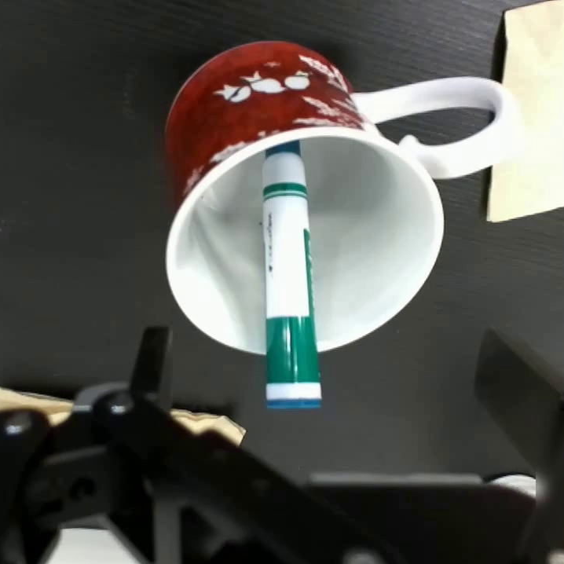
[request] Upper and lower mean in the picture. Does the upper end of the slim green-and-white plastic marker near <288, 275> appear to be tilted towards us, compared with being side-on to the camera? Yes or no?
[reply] No
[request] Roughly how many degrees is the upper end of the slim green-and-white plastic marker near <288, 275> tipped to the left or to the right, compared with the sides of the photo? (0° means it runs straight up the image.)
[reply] To the left by 2 degrees
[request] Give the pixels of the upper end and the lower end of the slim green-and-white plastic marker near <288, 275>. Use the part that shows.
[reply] <283, 142> and <293, 408>
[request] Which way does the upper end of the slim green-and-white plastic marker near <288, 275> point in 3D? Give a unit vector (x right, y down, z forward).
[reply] (-0.03, -0.96, 0.28)
